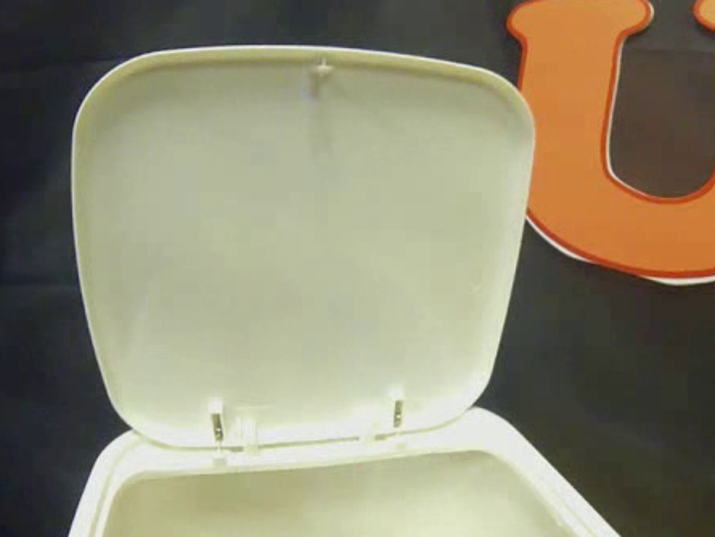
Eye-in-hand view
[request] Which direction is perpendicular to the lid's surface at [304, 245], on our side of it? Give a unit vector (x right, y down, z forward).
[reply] [0.21, 0.30, -0.93]
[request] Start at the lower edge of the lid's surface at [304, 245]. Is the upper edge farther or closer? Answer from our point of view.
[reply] closer
